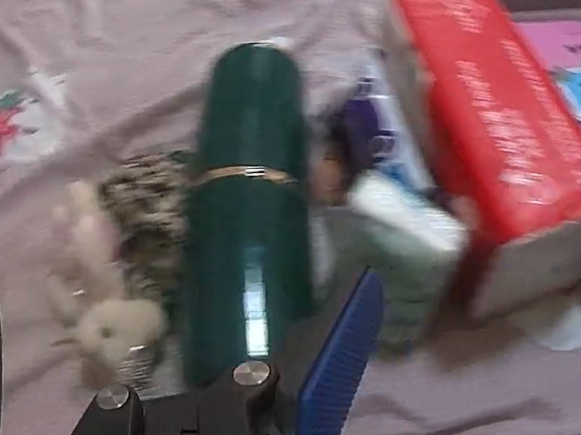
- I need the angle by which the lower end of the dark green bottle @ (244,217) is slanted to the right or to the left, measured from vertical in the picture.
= Left by 6 degrees.
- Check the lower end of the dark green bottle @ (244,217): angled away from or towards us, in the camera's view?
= Towards.
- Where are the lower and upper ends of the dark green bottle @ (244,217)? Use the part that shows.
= (238,391) and (271,45)
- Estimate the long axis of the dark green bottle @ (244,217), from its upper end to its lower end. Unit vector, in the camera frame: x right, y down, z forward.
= (-0.05, 0.86, -0.51)
